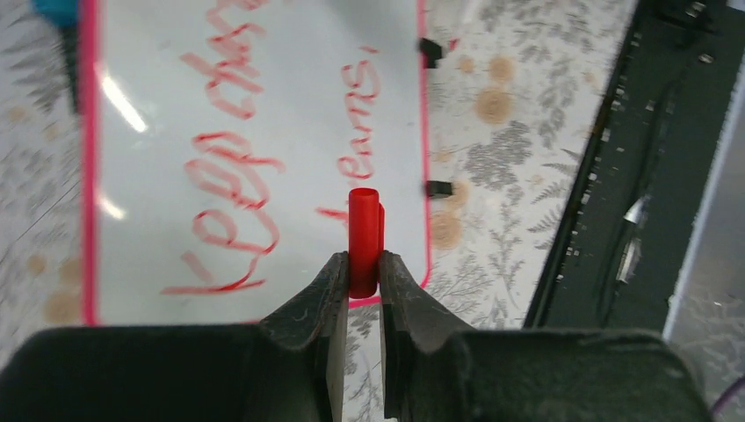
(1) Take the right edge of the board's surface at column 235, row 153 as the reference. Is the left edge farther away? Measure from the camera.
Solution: No.
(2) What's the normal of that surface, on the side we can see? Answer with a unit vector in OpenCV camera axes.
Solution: x=0.74, y=-0.05, z=-0.67
